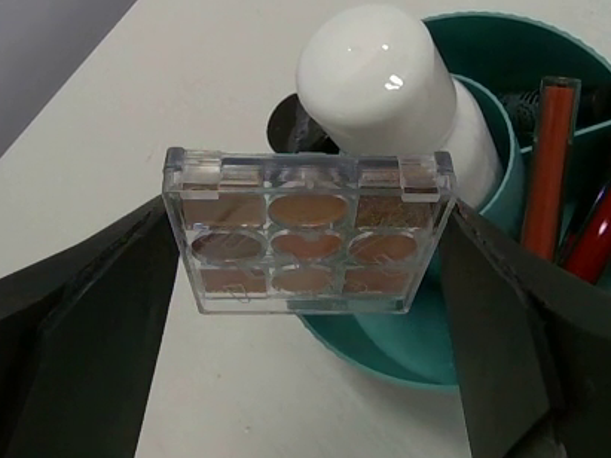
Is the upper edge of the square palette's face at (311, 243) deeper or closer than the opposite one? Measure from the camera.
Closer
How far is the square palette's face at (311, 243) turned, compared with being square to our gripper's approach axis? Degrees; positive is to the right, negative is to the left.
1
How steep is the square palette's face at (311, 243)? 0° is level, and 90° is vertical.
76 degrees
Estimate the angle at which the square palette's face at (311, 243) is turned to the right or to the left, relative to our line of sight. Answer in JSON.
{"direction": "left", "degrees": 2}
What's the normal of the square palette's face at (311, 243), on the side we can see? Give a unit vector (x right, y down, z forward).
[-0.03, 0.83, -0.56]
